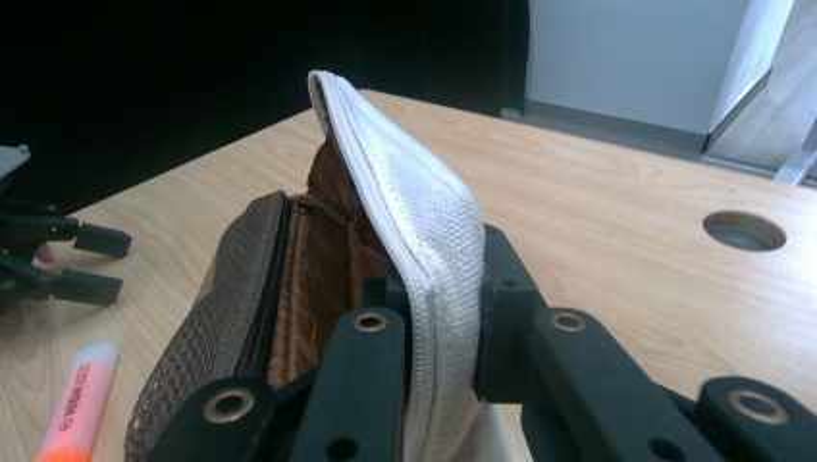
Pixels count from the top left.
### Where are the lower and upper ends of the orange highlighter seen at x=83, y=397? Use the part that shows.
x=61, y=461 and x=103, y=340

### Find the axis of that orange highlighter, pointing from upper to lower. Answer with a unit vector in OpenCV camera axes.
(0.31, 0.56, -0.77)

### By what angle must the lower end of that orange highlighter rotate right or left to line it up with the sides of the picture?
Turn it right by 19°

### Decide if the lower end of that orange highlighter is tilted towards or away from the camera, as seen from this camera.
Towards the camera

